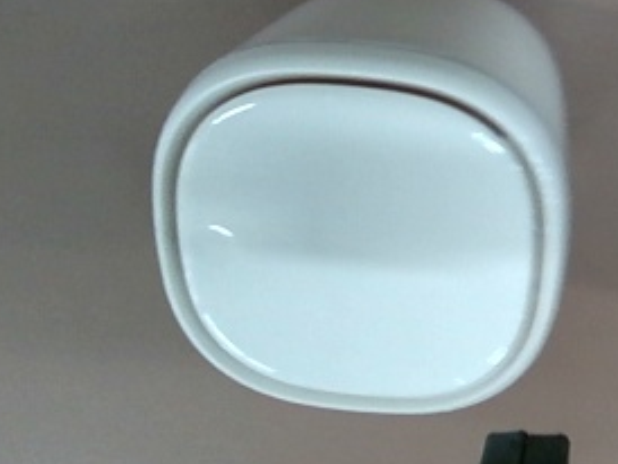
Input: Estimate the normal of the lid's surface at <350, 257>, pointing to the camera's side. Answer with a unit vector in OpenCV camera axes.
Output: (-0.28, 0.51, -0.81)
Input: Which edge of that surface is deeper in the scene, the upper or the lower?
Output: Lower.
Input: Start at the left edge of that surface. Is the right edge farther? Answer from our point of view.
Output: No.
